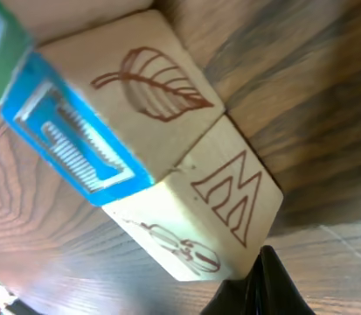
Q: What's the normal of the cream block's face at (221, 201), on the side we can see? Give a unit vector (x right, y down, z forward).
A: (0.56, -0.22, -0.80)
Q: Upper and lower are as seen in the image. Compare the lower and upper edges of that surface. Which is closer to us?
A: lower
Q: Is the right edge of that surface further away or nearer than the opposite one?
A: further away
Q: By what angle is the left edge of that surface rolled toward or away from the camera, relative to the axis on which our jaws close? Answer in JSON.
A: {"direction": "toward", "degrees": 49}
